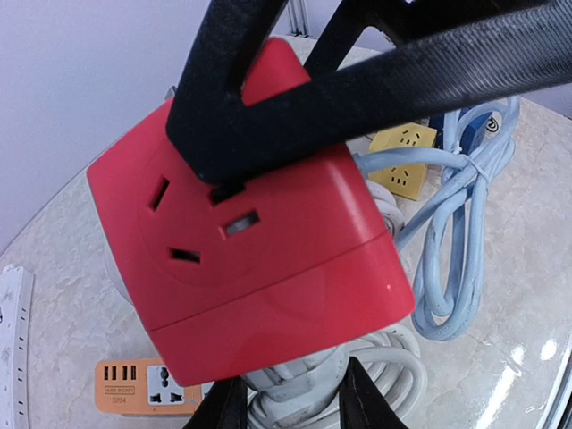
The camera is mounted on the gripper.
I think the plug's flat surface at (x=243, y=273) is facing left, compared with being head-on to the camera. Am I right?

Yes.

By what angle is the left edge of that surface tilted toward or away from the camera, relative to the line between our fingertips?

14° away.

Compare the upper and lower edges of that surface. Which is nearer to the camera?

Upper.

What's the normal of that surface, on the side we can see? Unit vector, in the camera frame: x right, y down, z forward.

(-0.24, 0.10, -0.97)

